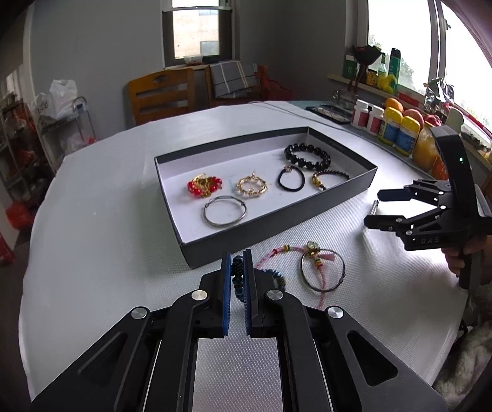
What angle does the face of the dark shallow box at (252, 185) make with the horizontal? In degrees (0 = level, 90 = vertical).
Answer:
0°
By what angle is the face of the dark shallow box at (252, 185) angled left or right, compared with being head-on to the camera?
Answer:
right by 4°
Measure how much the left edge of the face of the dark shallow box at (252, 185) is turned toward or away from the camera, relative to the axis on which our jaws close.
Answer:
away from the camera by 1°
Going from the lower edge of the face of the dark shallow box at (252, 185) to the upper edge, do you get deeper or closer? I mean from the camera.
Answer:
deeper
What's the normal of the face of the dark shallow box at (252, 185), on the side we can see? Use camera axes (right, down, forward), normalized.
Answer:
[0.02, -0.73, -0.68]
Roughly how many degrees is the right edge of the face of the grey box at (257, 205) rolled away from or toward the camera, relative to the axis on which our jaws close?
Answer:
toward the camera by 1°
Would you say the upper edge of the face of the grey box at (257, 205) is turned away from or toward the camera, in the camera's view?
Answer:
away from the camera
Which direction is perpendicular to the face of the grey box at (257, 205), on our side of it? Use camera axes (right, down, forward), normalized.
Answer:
[0.02, -0.73, -0.69]
